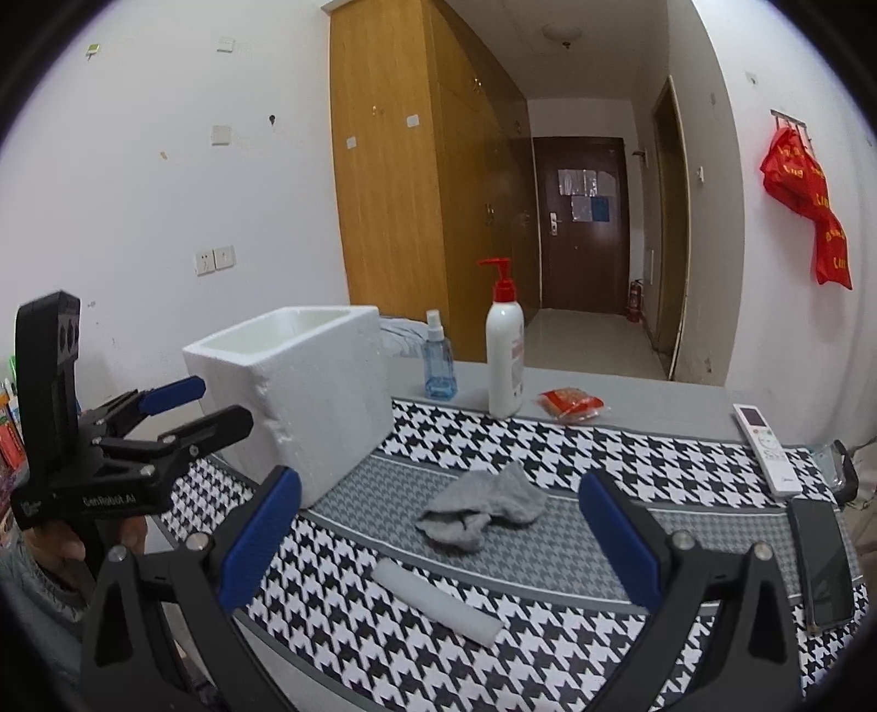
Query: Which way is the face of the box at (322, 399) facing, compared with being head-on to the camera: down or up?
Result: down
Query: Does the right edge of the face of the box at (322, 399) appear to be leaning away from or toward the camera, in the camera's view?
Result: away from the camera
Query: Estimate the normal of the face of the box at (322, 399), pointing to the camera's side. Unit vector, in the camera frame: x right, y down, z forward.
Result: (0.89, 0.10, -0.45)
